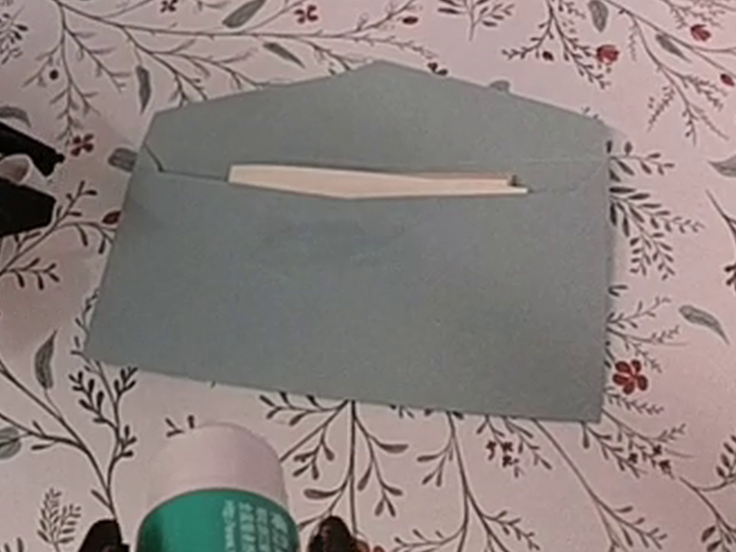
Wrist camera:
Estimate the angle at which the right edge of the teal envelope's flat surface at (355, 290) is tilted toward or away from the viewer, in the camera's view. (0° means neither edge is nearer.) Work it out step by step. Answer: Normal (right, down, forward): x=-0.16, y=-0.19, z=-0.97
Result: 10° toward.
